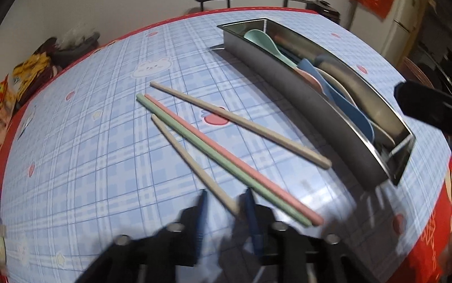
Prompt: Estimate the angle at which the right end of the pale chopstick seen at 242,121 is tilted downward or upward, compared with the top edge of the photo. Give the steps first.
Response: Ends: right 330,166; left 150,83
Result: Downward by 25 deg

